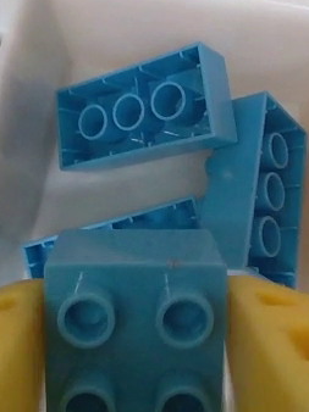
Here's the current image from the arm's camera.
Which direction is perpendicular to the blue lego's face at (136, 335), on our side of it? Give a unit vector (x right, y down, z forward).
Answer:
[0.06, 0.23, -0.97]
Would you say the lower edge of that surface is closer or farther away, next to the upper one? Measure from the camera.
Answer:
farther away
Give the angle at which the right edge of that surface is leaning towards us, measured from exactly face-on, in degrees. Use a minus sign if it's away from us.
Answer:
-1
